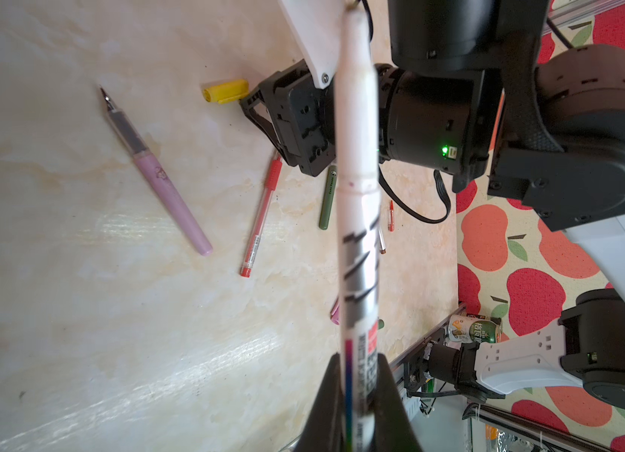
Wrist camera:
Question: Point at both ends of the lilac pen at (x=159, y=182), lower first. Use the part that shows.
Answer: (x=208, y=254) and (x=96, y=87)

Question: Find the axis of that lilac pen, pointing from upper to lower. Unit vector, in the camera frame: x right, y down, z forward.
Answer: x=0.41, y=0.84, z=0.35

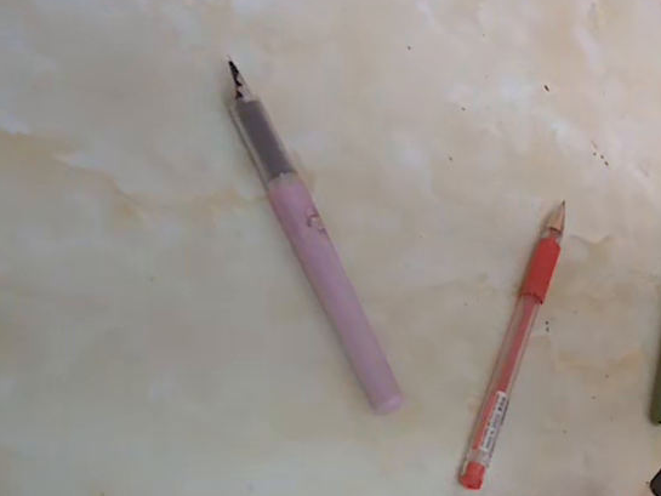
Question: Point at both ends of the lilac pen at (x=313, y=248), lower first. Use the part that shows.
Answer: (x=392, y=410) and (x=223, y=62)

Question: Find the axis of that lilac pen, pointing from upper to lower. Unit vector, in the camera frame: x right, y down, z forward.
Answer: x=0.40, y=0.90, z=-0.20

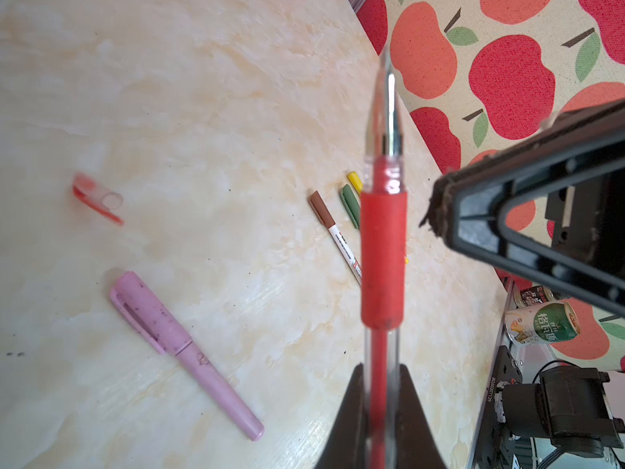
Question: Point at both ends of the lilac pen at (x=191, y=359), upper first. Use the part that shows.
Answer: (x=114, y=279) and (x=262, y=434)

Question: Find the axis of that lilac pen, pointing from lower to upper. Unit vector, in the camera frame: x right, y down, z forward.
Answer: x=-0.60, y=-0.79, z=-0.10

